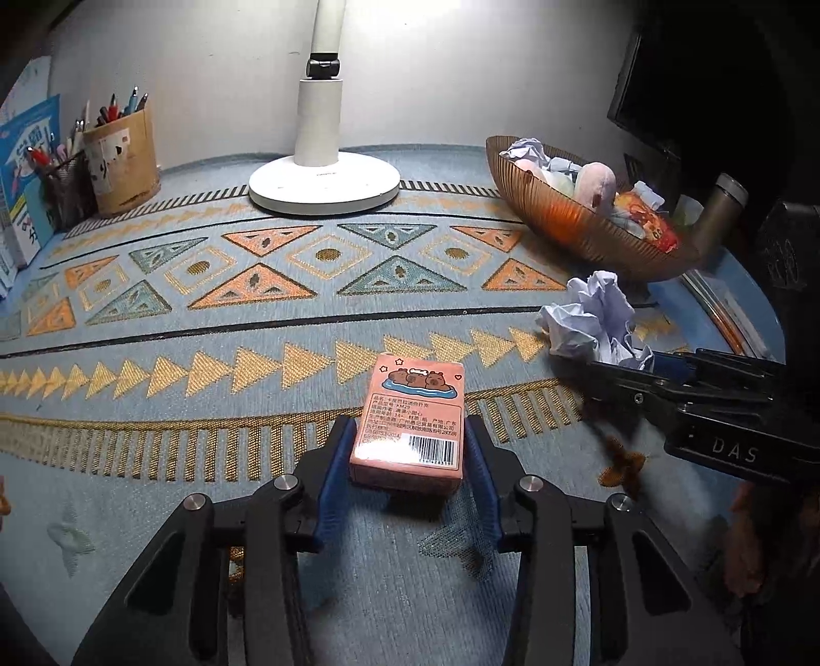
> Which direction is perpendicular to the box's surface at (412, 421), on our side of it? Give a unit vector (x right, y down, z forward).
x=0.12, y=-0.72, z=-0.68
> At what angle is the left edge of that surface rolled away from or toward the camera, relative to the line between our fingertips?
Toward by 6°
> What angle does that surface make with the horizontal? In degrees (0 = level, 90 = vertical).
5°
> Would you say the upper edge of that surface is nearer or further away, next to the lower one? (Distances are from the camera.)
Further away
